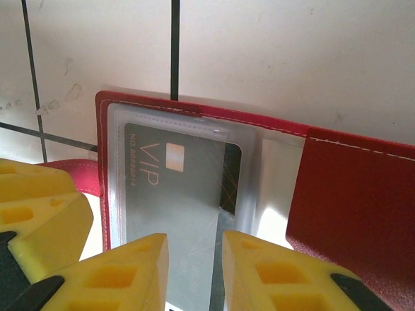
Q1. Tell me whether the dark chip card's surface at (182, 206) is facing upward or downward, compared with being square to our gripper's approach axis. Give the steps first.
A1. Normal (right, down, forward): [-0.44, 0.27, -0.86]
Fingers: [-0.06, -0.48, 0.87]
Result: up

